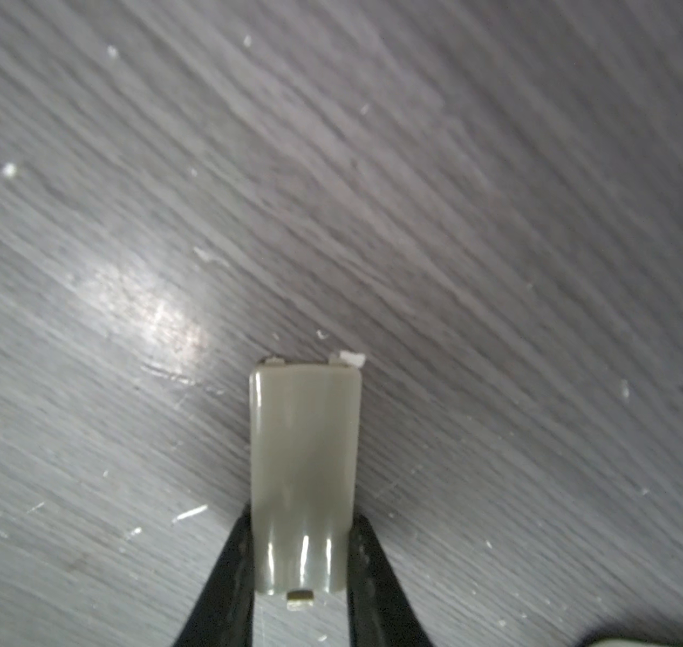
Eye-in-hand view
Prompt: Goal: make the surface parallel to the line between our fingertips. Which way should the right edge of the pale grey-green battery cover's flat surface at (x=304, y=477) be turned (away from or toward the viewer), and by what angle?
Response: Turn it toward the viewer by 1°

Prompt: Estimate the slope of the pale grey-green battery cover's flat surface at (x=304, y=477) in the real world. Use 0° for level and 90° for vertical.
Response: 10°

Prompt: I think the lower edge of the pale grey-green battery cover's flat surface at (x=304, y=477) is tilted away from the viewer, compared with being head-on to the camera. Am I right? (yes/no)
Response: Yes

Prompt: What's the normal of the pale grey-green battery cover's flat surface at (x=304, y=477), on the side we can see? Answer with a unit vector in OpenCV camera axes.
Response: (0.14, 0.20, -0.97)

